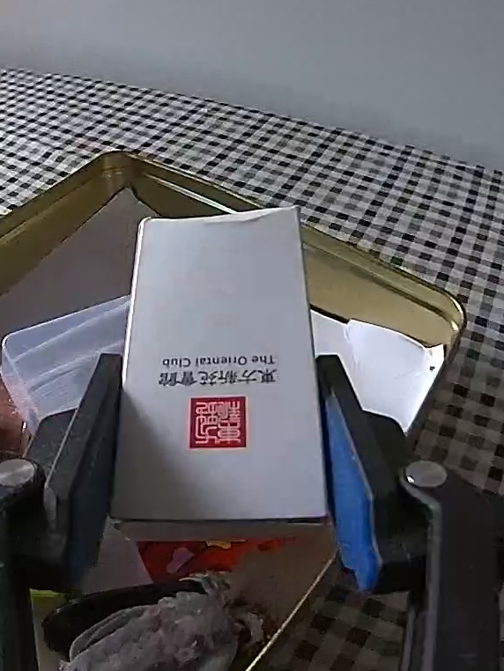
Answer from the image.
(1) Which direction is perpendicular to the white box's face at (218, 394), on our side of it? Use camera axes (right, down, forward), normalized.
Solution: x=-0.04, y=-0.32, z=-0.95
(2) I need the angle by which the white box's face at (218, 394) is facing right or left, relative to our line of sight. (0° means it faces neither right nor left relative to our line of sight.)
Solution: left by 6 degrees
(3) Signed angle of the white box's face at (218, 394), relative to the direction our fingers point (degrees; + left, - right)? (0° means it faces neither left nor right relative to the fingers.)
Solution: 8
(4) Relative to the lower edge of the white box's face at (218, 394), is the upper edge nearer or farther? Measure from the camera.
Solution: farther
